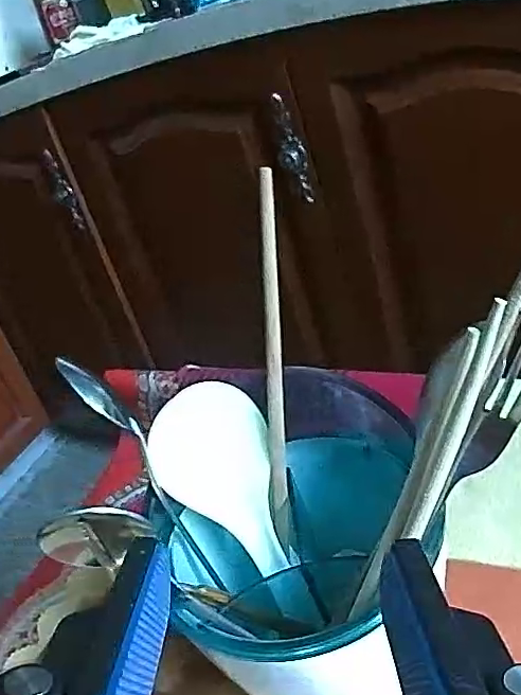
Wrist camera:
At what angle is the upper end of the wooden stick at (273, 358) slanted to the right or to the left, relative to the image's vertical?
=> to the left by 2°
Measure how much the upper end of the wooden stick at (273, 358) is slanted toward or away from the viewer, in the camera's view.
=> toward the viewer by 5°
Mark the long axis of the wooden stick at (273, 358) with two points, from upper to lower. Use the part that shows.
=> (265, 166) and (280, 550)
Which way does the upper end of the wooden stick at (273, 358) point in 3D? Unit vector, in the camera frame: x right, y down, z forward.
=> x=-0.04, y=-1.00, z=-0.06
